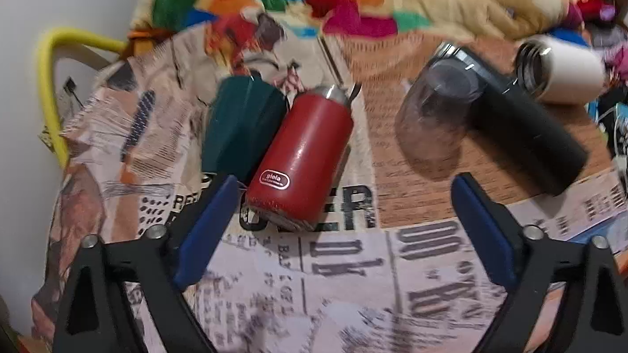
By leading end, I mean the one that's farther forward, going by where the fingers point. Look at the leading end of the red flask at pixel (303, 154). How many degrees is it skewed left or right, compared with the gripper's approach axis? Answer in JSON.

{"direction": "right", "degrees": 20}

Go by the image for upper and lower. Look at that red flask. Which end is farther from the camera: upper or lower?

upper

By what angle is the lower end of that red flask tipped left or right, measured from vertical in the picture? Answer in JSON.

{"direction": "left", "degrees": 24}

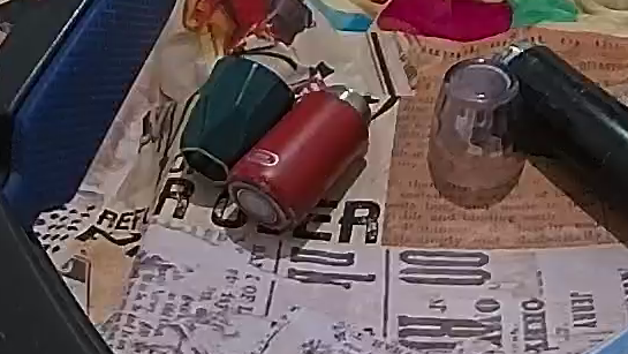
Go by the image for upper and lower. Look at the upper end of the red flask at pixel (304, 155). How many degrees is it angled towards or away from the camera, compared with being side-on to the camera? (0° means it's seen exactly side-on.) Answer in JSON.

{"direction": "away", "degrees": 33}

